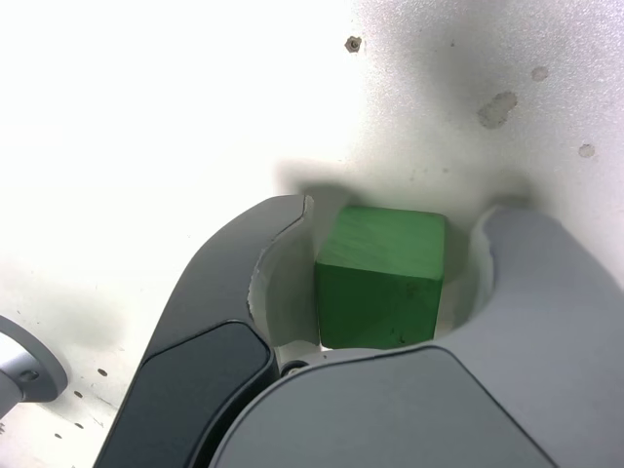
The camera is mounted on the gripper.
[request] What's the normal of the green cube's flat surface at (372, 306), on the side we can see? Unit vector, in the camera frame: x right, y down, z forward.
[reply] (-0.25, 0.42, -0.87)
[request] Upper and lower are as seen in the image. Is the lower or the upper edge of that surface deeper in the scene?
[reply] Lower
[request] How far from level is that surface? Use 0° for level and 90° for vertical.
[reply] 8 degrees
